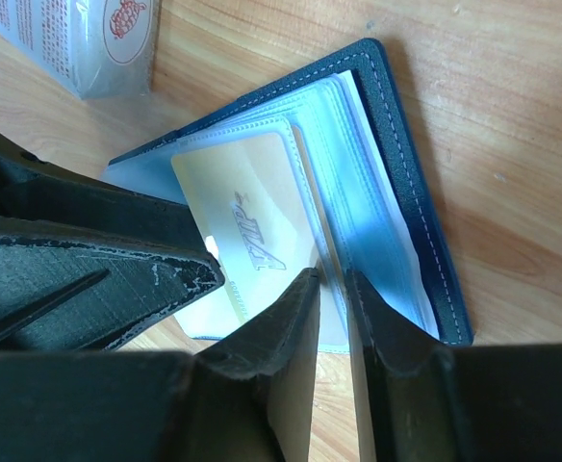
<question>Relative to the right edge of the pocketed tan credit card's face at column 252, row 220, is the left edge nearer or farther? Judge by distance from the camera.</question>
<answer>farther</answer>
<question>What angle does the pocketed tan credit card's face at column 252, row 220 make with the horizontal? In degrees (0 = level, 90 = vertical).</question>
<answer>5 deg</answer>
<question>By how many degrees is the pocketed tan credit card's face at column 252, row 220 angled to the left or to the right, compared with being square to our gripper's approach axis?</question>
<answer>left by 27 deg</answer>
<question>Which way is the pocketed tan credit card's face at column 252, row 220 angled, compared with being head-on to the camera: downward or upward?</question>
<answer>down</answer>
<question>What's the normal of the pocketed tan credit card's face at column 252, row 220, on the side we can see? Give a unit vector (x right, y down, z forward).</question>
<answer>[-0.54, 0.38, -0.75]</answer>
